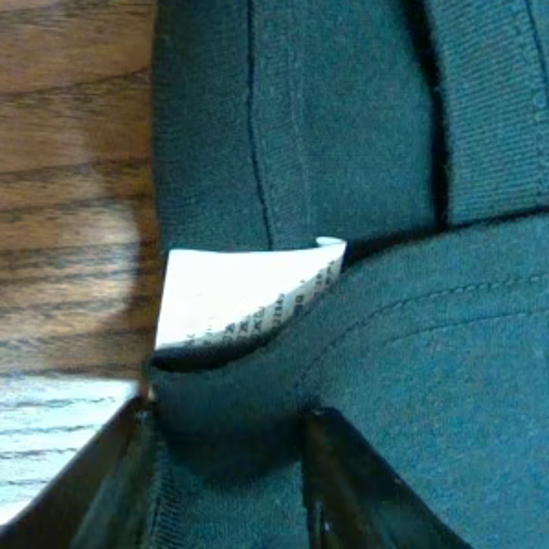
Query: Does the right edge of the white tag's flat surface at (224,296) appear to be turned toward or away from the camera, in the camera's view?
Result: away
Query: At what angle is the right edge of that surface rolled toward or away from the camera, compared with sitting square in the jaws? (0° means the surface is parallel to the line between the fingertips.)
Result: 11° away
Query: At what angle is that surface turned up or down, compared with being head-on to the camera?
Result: 25° down
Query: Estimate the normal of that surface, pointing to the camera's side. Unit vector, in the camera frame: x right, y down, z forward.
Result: [0.24, 0.38, -0.89]
